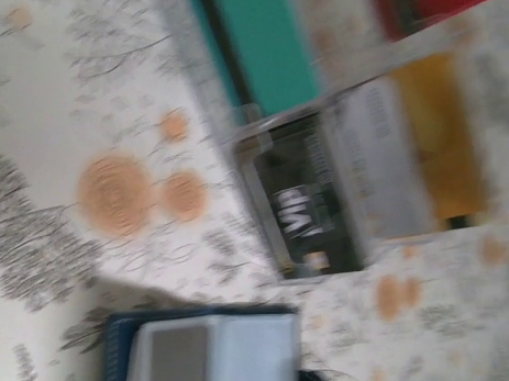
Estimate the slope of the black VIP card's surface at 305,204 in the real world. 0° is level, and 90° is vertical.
72°
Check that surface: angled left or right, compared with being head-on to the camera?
left
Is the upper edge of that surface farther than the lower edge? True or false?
false
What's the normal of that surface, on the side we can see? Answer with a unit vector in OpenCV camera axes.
(-0.34, 0.34, -0.88)
